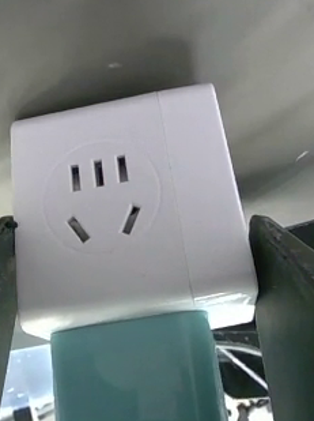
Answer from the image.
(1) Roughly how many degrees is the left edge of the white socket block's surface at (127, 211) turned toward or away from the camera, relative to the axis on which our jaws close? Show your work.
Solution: Normal (right, down, forward): [-0.03, -0.35, -0.94]
Line between the fingertips: [1.00, 0.00, 0.03]
Result: Away by 3 deg.
